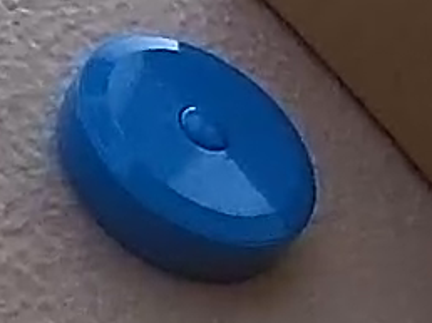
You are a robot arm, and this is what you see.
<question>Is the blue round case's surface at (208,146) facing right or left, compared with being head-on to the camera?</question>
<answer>Right.</answer>
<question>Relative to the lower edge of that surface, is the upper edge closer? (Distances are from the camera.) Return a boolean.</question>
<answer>False</answer>
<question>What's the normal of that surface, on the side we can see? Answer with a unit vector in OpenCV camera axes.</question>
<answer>x=0.47, y=-0.59, z=-0.65</answer>
